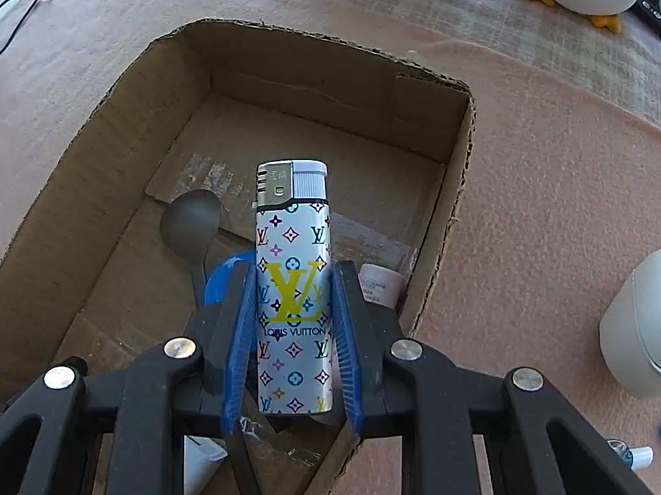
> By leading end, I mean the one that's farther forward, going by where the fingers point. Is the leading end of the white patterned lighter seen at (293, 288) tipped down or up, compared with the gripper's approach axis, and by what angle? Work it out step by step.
Ends: upper (290, 159); lower (297, 415)
Axis, lower to upper (right, down, forward): x=-0.04, y=-1.00, z=0.08
Fingers: x=-0.09, y=-0.44, z=0.90
Result: 59° up
